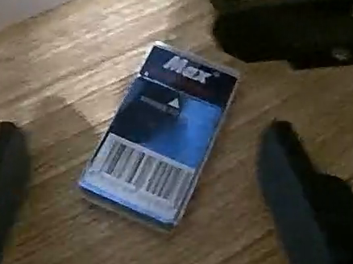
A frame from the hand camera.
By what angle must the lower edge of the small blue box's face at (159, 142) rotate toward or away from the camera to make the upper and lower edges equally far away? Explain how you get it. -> Normal (right, down, forward): (0.08, -0.37, -0.93)
Result: Turn it away from the camera by 20 degrees.
